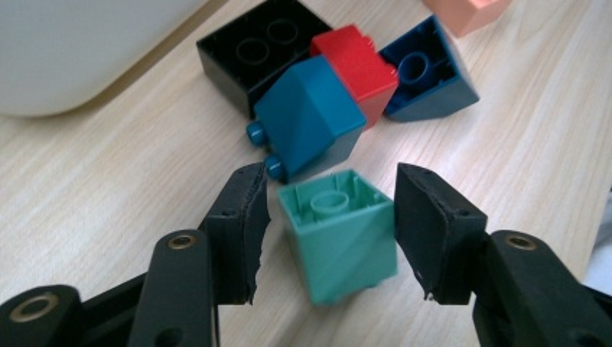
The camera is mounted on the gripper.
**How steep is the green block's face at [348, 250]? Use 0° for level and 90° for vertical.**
44°.

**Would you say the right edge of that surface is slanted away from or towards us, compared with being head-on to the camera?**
Away.

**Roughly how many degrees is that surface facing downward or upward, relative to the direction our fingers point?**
5° down.

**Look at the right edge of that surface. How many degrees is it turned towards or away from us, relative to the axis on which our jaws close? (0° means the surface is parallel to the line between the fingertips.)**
14° away.

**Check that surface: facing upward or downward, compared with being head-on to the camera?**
Down.

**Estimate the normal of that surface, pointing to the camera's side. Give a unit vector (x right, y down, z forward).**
[0.24, 0.38, -0.89]

